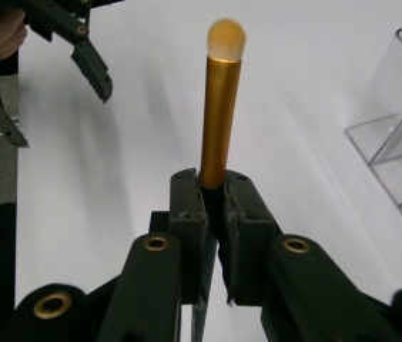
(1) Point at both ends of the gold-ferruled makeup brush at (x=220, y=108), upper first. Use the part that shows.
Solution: (x=230, y=19) and (x=211, y=188)
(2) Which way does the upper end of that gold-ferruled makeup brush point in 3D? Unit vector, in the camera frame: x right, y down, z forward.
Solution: (0.07, -0.85, -0.53)
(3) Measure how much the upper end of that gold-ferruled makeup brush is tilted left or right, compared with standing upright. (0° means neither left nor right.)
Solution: 7° right
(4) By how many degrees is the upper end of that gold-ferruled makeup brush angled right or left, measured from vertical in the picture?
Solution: 6° right
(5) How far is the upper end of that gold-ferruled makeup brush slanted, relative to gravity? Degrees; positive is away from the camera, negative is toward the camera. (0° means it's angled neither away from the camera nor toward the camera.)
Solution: 28
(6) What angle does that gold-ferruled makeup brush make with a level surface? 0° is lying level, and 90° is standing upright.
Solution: 62°
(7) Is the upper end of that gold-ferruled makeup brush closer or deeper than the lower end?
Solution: Closer
